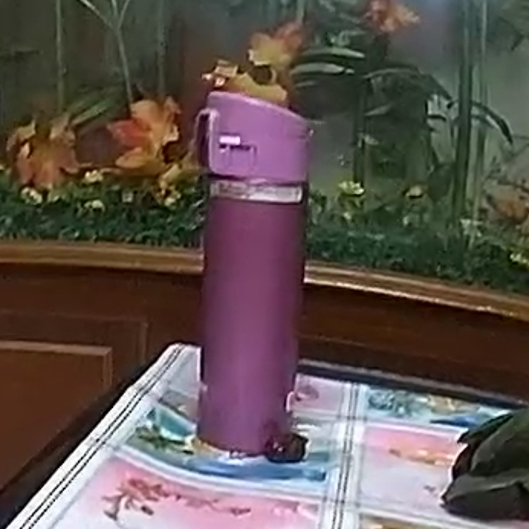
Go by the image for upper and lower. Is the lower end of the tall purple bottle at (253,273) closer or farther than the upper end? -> Farther
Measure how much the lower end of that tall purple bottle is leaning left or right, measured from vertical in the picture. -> Left by 3 degrees
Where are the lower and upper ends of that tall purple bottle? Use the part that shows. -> (241,453) and (259,94)
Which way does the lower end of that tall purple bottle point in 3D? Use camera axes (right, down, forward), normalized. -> (-0.08, 0.98, 0.16)
